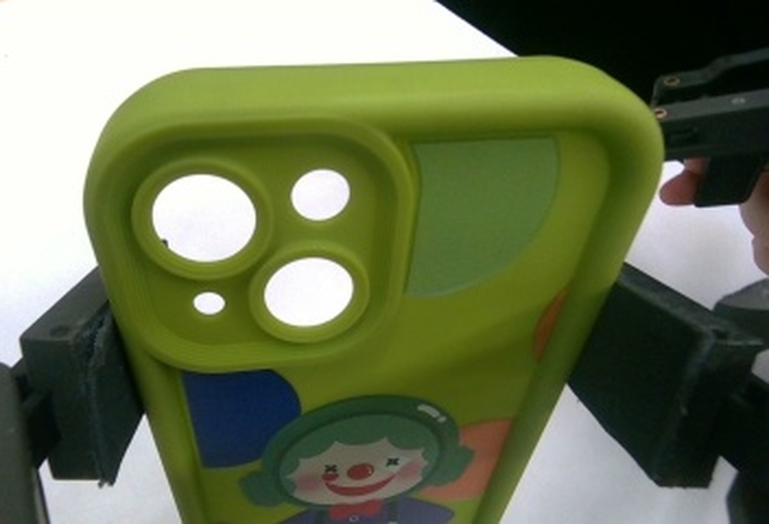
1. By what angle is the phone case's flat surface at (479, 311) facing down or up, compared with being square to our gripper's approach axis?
14° down
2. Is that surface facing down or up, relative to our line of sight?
down
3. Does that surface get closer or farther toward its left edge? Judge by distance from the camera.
closer
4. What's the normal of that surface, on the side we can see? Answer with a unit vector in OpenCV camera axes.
(0.24, 0.54, -0.81)
